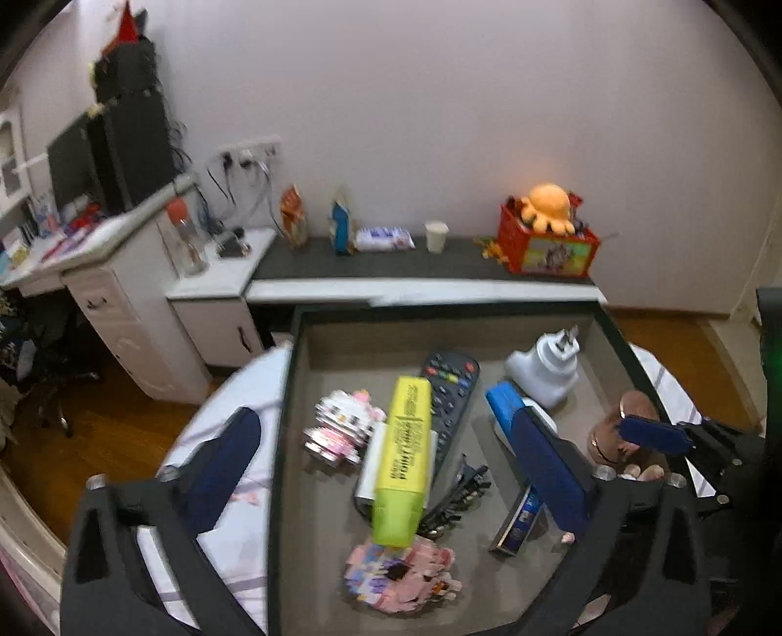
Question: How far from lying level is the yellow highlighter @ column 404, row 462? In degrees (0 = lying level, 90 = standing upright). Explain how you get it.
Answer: Ends: upper column 413, row 376; lower column 394, row 546
Axis, lower to upper (right, down, forward): x=0.11, y=-0.66, z=0.74
Up: x=0.01, y=-0.72, z=-0.69
Result: 2°

